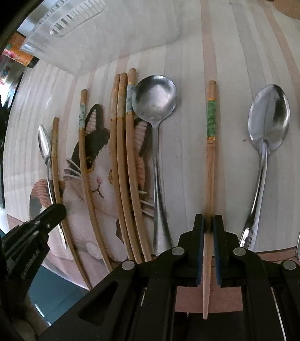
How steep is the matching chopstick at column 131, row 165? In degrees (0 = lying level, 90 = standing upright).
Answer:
0°.
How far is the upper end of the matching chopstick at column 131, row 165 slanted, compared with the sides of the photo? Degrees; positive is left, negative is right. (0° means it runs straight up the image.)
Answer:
5
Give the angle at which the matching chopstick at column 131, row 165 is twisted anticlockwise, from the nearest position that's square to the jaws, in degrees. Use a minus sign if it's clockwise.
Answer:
7
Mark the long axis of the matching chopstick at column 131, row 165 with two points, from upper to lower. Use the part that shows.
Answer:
column 132, row 68 and column 149, row 261
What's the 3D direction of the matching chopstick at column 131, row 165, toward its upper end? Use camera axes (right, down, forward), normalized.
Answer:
x=-0.11, y=-0.99, z=0.04
